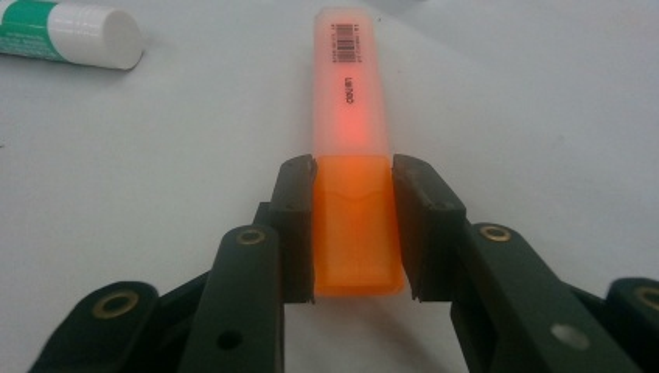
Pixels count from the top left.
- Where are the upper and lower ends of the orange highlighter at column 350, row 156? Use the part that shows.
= column 343, row 6 and column 356, row 295
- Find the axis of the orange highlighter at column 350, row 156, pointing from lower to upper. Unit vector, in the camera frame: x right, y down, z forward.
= [-0.01, -0.90, 0.43]
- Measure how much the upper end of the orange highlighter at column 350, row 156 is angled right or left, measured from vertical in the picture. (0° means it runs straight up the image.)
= 3 degrees left
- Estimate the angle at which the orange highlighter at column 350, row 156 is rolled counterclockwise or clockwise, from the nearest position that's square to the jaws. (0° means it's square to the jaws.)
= 1 degree counterclockwise
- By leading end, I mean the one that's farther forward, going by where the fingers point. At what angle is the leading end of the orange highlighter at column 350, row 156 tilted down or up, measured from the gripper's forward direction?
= 46 degrees up
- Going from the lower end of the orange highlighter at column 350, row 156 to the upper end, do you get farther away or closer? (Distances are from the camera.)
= farther away
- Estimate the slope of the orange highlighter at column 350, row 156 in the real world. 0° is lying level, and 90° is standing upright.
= 3 degrees
